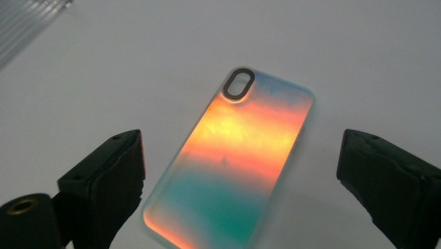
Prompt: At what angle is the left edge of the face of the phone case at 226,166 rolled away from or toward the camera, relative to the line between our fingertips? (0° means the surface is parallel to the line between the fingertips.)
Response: Away from the camera by 6 degrees

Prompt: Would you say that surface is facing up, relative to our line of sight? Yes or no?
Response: Yes

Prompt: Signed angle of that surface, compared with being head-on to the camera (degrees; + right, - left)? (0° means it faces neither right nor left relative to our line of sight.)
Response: -4

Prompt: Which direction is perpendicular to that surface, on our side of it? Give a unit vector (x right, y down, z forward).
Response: x=-0.09, y=-0.40, z=-0.91

